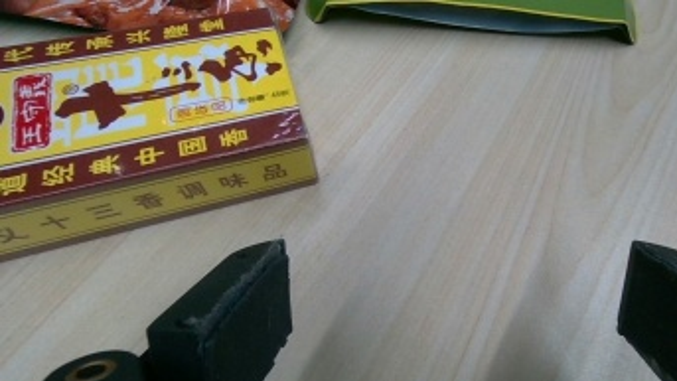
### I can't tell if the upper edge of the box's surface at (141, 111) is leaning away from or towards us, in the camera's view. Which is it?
away

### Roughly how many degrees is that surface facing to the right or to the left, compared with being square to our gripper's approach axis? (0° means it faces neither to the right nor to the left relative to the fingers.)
5° right

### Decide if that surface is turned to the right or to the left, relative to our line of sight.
left

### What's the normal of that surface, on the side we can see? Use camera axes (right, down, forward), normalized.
(-0.09, -0.52, -0.85)

